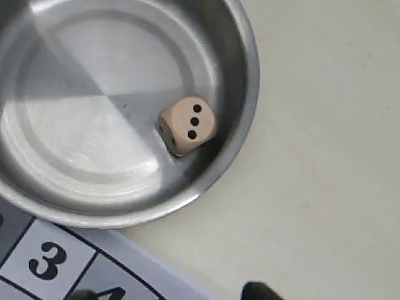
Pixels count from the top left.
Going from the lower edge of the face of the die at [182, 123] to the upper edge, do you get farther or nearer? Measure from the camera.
farther
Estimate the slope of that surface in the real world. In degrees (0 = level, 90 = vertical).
5°
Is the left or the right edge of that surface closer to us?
left
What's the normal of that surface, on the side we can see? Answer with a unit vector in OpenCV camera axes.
x=0.24, y=-0.22, z=-0.95
